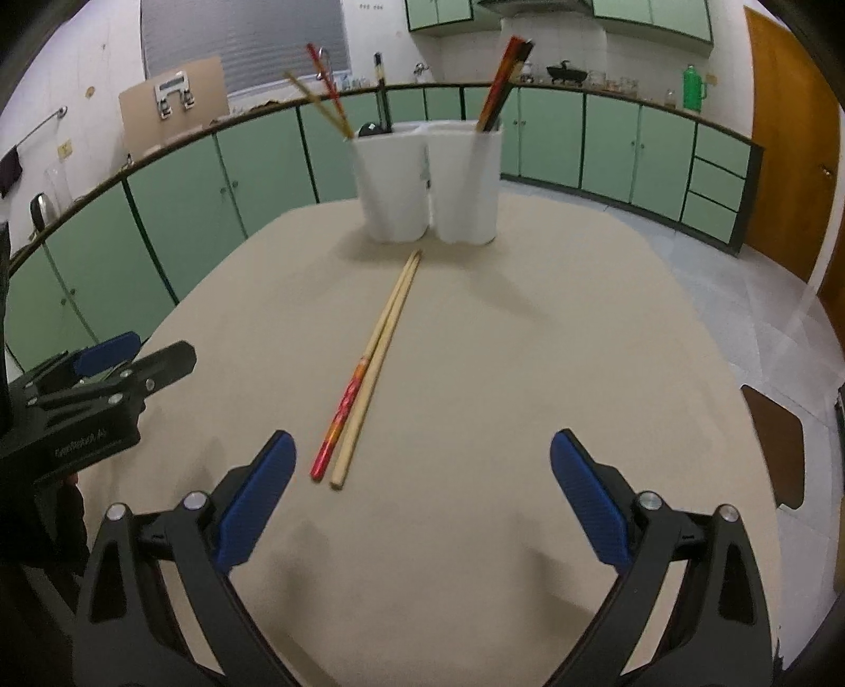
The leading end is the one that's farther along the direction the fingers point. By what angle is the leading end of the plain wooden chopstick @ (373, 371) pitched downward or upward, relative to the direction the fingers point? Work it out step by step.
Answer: Ends: upper (418, 254); lower (333, 488)
Axis, lower to upper (right, down, forward): (0.17, -0.69, 0.70)
Fingers: (0.00, -0.25, 0.97)
Result: Up by 30°
